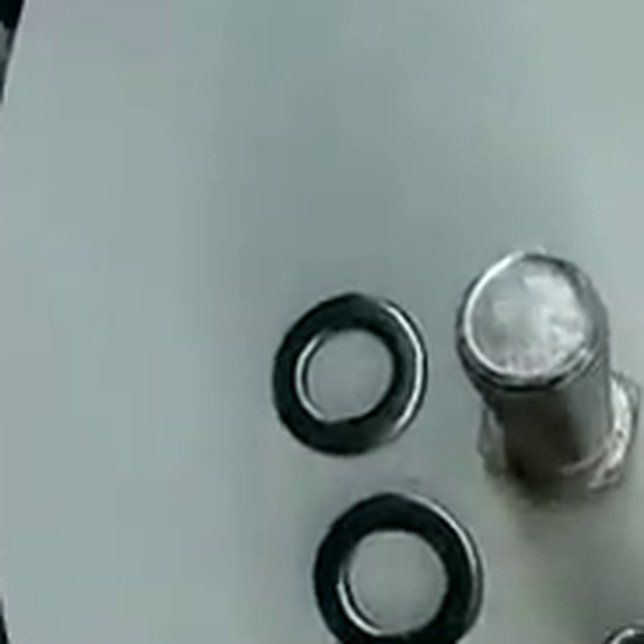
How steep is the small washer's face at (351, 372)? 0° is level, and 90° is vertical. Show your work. Normal (right, down, forward): (-0.37, -0.35, -0.86)
Up: (-0.36, -0.35, -0.86)
Result: 1°
